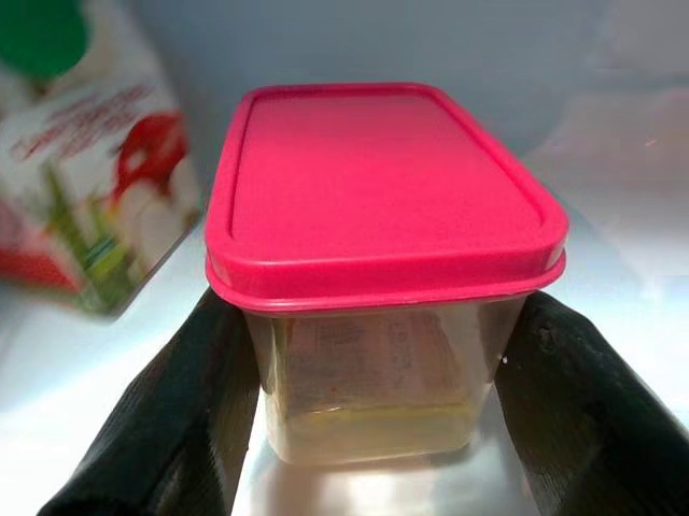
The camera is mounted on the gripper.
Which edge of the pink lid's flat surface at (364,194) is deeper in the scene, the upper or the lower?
the upper edge
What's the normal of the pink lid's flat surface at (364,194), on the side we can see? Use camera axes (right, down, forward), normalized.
[0.00, -0.81, -0.59]
